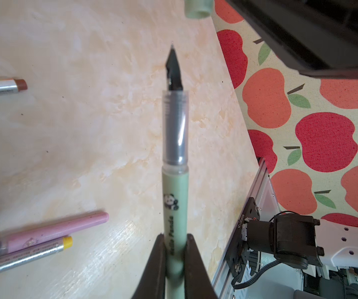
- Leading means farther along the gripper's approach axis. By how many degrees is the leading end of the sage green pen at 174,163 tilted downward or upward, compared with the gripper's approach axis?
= 75 degrees up.
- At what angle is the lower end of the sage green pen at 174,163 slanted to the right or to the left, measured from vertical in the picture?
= 1 degree right.
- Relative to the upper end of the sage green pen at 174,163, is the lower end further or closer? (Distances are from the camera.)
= Further.
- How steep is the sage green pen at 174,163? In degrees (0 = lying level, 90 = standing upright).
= 18 degrees.
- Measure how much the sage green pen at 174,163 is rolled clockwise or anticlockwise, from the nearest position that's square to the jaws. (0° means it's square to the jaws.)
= 1 degree anticlockwise.
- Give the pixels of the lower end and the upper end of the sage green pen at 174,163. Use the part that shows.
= 175,298 and 173,45
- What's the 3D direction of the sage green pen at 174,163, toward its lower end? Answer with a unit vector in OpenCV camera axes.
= [0.00, 0.98, 0.22]
